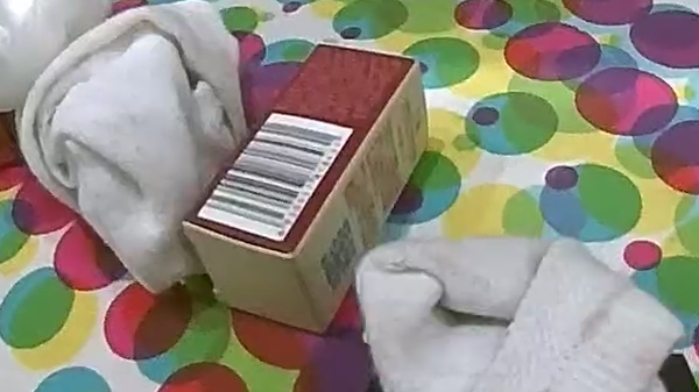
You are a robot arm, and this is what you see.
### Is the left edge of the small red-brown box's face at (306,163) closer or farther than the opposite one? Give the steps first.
Normal (right, down, forward): [-0.16, -0.64, -0.75]
Result: farther

